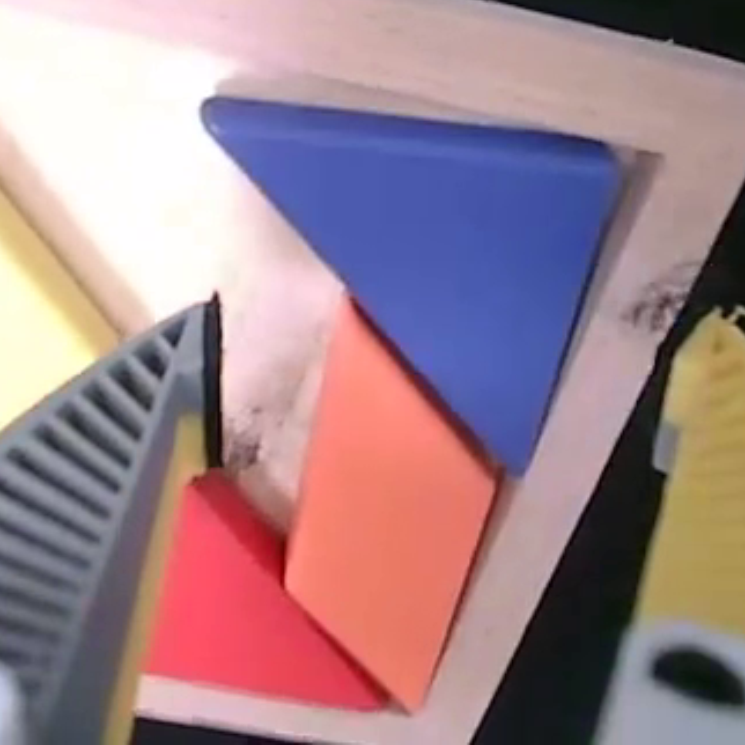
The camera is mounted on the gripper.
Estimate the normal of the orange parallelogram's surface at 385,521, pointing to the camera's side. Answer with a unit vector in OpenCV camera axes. [0.07, 0.55, -0.83]
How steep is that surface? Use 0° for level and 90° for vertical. 1°
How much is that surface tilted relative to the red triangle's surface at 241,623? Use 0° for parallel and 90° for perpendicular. 3°
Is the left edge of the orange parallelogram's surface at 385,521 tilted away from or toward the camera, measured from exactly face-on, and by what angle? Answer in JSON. {"direction": "toward", "degrees": 6}
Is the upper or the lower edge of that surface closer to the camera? Upper
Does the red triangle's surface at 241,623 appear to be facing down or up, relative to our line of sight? Down
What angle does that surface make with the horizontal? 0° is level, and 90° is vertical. 2°
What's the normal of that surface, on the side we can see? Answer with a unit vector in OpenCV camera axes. [0.03, 0.57, -0.82]
